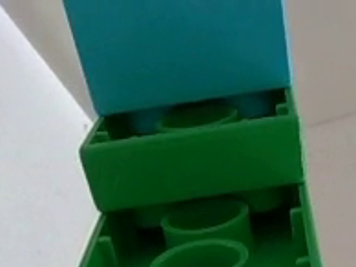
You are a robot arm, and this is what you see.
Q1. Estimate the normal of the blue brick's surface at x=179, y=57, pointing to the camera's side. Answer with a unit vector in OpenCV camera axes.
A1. (-0.04, 0.29, -0.96)

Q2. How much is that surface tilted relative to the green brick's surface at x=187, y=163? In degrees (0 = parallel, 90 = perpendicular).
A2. 3 degrees

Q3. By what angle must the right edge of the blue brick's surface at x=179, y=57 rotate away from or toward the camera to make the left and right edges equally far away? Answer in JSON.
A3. {"turn": "away", "degrees": 2}

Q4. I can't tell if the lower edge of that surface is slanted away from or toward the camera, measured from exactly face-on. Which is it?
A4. away

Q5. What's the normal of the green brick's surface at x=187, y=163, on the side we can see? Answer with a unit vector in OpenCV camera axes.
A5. (-0.06, 0.24, -0.97)

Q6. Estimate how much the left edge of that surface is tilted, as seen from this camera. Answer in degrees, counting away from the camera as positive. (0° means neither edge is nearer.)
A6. 3

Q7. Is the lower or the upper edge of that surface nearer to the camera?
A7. the upper edge

